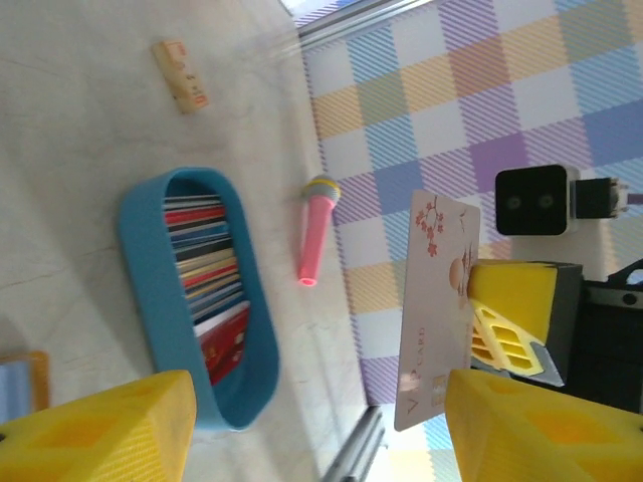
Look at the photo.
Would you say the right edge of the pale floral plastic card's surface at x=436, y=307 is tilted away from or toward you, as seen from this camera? Away.
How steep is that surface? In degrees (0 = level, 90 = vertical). 31°.
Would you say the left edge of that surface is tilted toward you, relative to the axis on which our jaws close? Yes.
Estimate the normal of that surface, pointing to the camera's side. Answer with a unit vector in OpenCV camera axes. [0.67, 0.04, -0.74]
